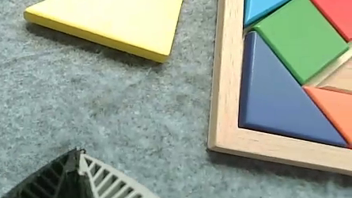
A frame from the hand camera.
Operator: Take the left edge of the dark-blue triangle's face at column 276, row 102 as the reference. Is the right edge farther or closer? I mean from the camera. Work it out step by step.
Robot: Normal (right, down, forward): (0.30, -0.29, -0.91)
Result: farther
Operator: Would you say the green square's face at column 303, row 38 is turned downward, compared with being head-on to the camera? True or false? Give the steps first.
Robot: Normal (right, down, forward): (0.28, -0.31, -0.91)
Result: false
